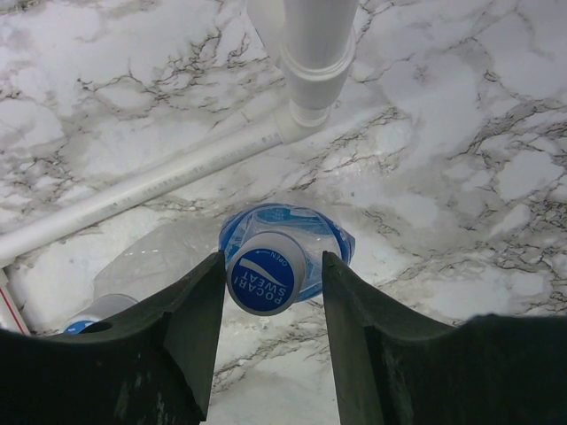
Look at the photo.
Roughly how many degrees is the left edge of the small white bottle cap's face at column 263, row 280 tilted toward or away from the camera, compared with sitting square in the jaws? 4° away from the camera
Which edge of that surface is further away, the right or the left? The left edge
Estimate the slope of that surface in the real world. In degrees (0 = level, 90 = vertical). 5°
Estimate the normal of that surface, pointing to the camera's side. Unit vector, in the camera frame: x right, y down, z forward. (-0.09, 0.01, -1.00)
